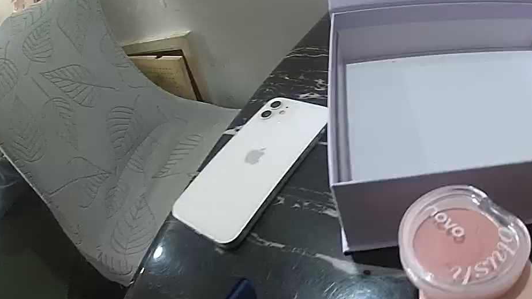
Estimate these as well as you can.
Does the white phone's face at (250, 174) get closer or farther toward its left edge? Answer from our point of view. farther
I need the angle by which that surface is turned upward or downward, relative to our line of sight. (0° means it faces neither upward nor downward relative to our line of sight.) upward by 44 degrees
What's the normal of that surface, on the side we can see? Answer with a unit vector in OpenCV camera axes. [-0.28, -0.71, -0.65]
